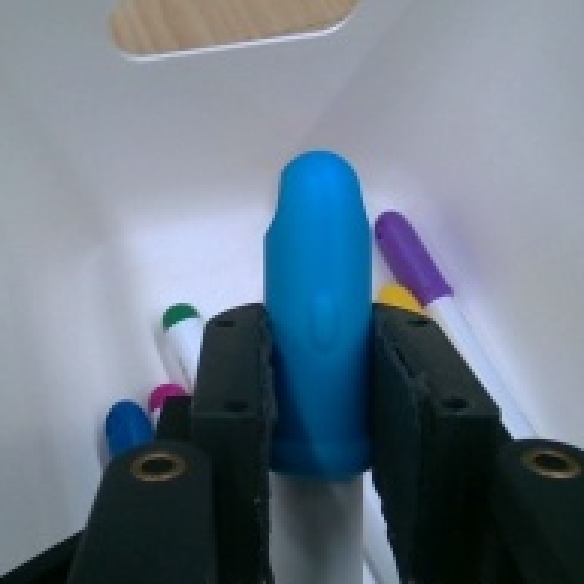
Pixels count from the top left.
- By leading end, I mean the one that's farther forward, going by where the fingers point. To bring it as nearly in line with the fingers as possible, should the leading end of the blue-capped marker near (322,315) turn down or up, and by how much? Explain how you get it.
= Ends: upper (324,152); lower (319,479)
Axis, lower to upper (right, down, forward): [0.03, -0.95, 0.30]
Fingers: [-0.05, -0.28, 0.96]
Result: Turn it 56 degrees down.
